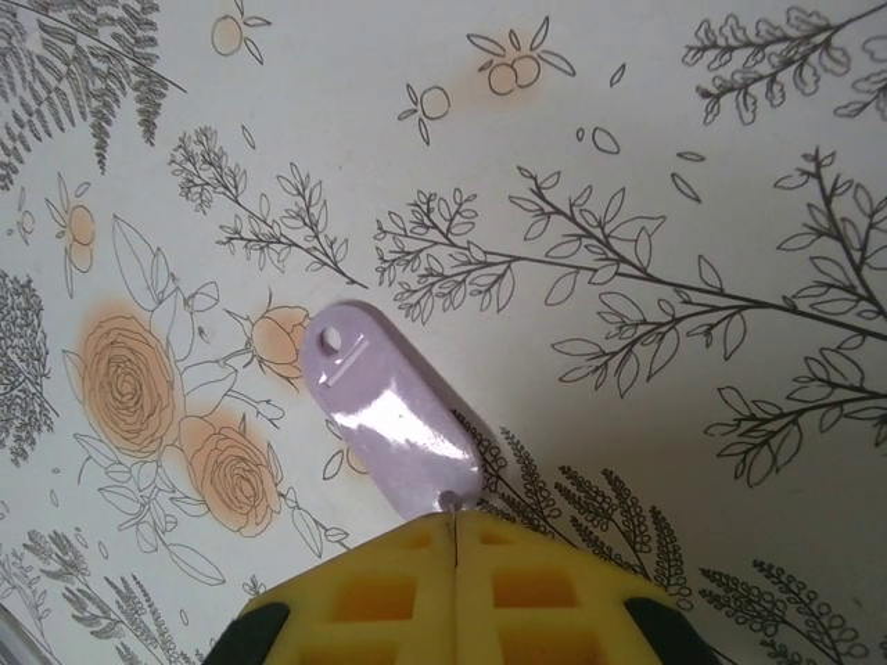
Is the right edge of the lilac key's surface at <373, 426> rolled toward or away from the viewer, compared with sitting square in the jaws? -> Toward the viewer.
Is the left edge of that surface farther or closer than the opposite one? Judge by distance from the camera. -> Farther.
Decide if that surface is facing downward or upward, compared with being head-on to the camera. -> Downward.
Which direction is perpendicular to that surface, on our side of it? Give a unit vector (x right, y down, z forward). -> [-0.45, 0.13, -0.88]
